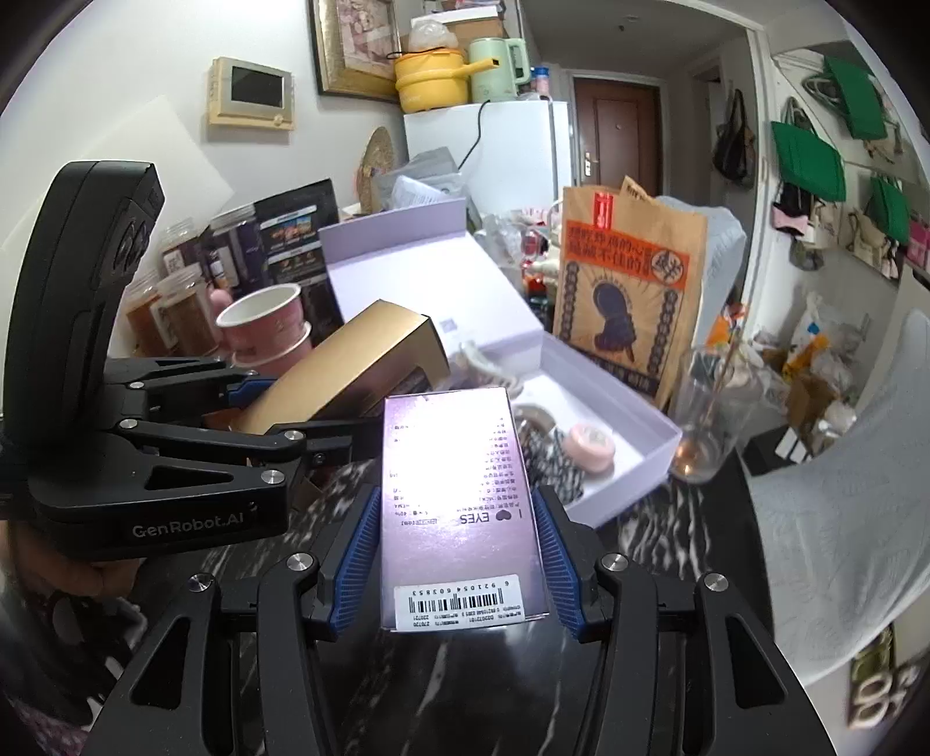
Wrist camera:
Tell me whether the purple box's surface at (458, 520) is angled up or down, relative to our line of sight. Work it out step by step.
Normal (right, down, forward): (-0.02, -0.67, -0.74)
Result: up
